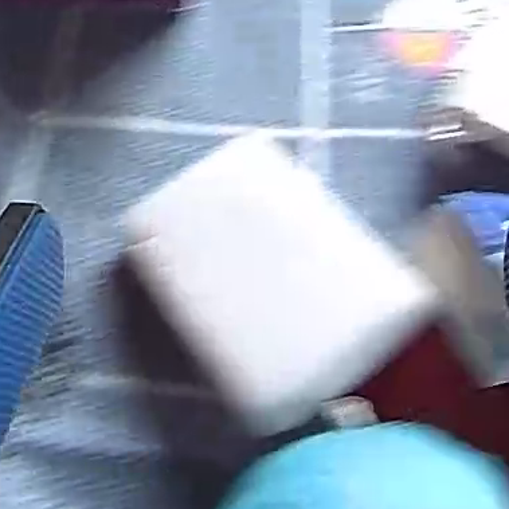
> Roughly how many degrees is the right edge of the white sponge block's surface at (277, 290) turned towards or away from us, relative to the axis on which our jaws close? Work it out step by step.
Normal (right, down, forward): [-0.33, -0.54, -0.78]
Line between the fingertips: [1.00, 0.01, -0.03]
Result: towards by 18 degrees
